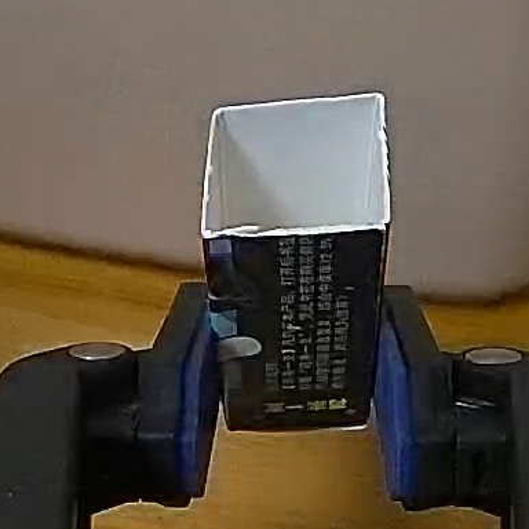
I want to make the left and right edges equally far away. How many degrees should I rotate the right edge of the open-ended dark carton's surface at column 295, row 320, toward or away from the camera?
Turn it 2° toward the camera
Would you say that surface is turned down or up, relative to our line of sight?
Down
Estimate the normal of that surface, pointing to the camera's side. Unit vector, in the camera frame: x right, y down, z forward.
[0.00, 0.63, -0.77]
